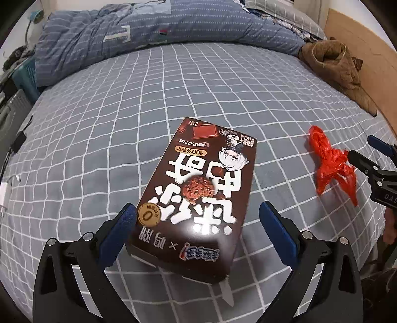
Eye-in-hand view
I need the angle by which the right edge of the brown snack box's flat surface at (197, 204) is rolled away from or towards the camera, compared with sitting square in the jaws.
away from the camera by 2 degrees

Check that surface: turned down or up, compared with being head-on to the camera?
up

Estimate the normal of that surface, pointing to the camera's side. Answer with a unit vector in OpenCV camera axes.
x=0.07, y=-0.52, z=-0.85

